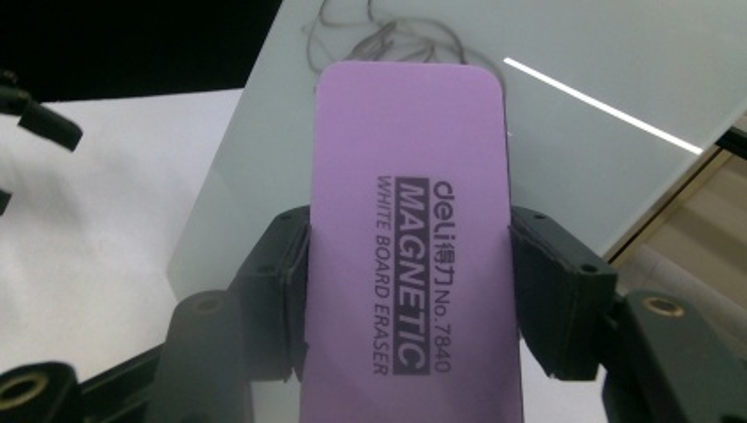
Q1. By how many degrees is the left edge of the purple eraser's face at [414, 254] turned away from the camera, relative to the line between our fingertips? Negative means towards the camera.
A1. 2

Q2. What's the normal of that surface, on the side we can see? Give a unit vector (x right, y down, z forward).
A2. x=-0.03, y=-0.16, z=-0.99

